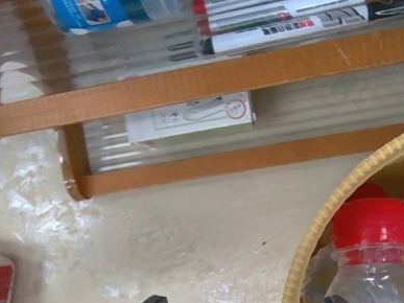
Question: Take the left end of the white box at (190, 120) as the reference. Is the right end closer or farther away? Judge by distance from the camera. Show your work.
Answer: Ends: right (253, 108); left (127, 133)
Axis, left to right (right, down, forward): (0.97, -0.19, -0.16)
Result: Closer

